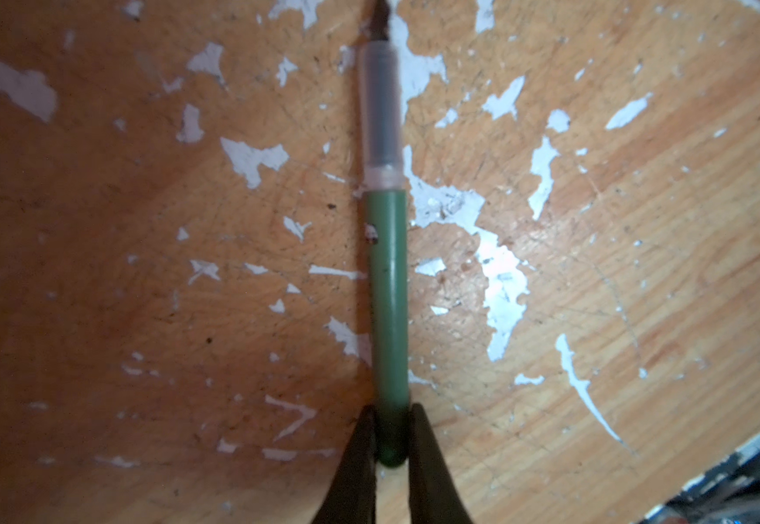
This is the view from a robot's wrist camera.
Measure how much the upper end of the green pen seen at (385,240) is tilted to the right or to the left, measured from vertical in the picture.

2 deg to the left

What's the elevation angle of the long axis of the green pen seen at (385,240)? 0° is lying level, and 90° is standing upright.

3 deg

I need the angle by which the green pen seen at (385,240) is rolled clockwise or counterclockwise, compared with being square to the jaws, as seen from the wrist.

2 deg counterclockwise

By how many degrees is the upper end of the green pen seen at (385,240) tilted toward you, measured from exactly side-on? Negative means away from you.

7

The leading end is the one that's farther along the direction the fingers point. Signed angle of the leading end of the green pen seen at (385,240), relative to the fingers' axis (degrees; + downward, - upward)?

-70

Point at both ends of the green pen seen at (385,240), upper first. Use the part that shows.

(376,0) and (395,466)

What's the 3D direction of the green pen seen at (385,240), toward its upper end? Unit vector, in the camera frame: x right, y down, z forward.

x=-0.05, y=-0.99, z=-0.15

